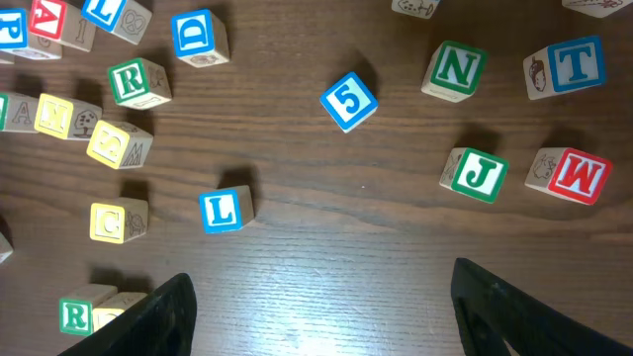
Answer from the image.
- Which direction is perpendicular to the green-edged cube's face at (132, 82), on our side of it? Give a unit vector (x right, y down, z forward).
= x=-0.13, y=0.10, z=-0.99
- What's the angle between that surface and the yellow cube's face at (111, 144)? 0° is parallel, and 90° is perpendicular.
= 1 deg
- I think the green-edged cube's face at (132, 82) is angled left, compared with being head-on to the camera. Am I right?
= yes
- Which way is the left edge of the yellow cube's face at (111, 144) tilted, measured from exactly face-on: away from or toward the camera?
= away
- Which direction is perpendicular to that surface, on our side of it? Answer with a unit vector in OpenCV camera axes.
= x=-0.11, y=0.09, z=-0.99
